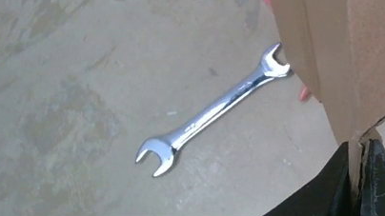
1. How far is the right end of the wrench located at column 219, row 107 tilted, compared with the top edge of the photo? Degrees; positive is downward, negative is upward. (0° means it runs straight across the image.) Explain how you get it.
Ends: right column 289, row 54; left column 140, row 167
Result: -37
